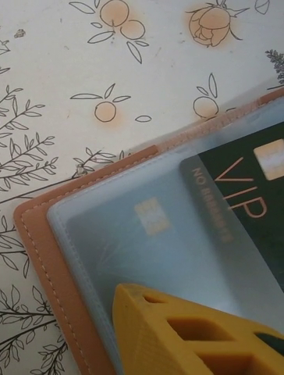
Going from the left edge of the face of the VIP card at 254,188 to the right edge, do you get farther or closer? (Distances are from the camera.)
farther
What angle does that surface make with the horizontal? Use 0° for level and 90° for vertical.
20°
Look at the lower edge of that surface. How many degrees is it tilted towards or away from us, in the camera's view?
0°
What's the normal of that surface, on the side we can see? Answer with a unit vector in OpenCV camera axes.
[0.08, 0.00, -1.00]
